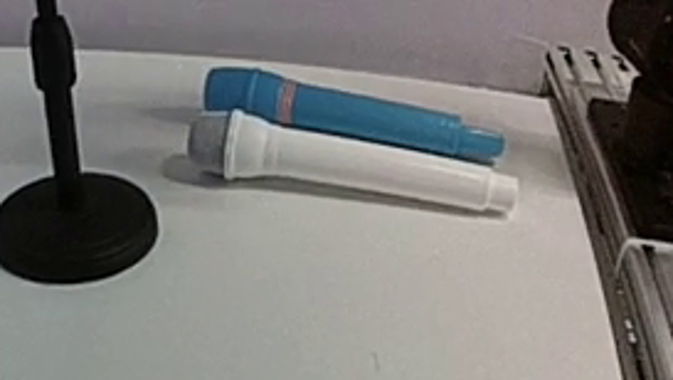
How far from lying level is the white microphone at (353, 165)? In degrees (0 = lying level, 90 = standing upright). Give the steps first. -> Ends: right (517, 195); left (188, 141)
Axis, left to right (right, down, forward): (0.99, 0.15, 0.06)
Up: (0.09, -0.84, -0.53)
Result: 4 degrees
